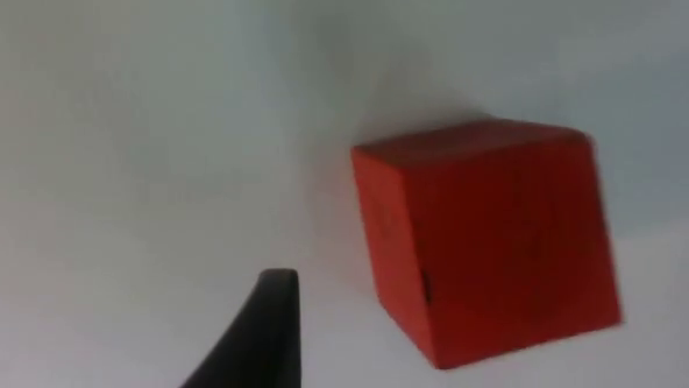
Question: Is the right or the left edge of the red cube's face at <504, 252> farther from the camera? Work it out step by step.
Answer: Normal (right, down, forward): (0.18, 0.13, -0.98)
Result: right

